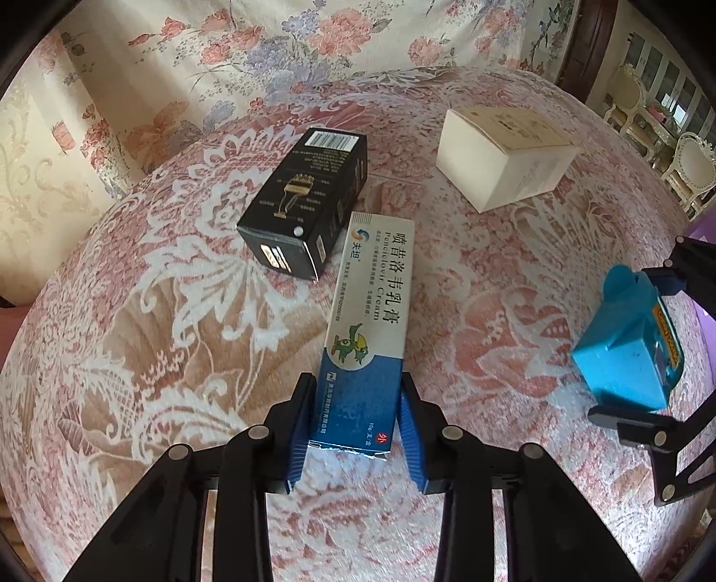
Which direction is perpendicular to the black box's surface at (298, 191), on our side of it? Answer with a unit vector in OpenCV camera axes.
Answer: x=-0.04, y=-0.39, z=-0.92
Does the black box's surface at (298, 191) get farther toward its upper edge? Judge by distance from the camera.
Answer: yep
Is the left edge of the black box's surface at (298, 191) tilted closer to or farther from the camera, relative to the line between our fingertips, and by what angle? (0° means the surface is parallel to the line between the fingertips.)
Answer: farther by 4 degrees
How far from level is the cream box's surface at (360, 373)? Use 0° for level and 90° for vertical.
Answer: 6 degrees
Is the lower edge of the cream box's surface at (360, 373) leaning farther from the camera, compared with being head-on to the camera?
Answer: nope
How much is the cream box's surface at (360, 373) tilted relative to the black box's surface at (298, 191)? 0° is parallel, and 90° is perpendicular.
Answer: 8 degrees
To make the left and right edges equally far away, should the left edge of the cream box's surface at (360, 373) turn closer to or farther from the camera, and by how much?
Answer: turn it closer to the camera by 2 degrees
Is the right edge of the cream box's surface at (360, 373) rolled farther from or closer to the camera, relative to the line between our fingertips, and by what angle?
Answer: closer by 4 degrees
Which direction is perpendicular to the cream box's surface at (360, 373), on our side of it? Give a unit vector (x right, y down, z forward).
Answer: x=-0.05, y=-0.51, z=-0.86
